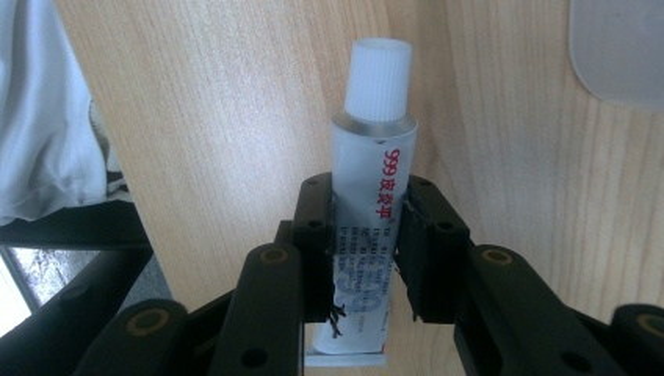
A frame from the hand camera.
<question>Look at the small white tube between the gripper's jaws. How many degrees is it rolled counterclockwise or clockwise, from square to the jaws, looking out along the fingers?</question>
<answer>1 degree clockwise</answer>
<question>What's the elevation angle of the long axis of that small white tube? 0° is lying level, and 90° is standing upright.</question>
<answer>1 degree</answer>
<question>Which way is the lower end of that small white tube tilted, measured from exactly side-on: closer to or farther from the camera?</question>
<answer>farther from the camera</answer>
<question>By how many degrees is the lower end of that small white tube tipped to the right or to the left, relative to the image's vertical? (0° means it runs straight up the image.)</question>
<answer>4 degrees to the left</answer>
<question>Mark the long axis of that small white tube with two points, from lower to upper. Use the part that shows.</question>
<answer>(x=357, y=371) and (x=381, y=38)</answer>
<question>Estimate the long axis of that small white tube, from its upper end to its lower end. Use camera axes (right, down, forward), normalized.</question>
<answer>(-0.03, 0.94, 0.34)</answer>
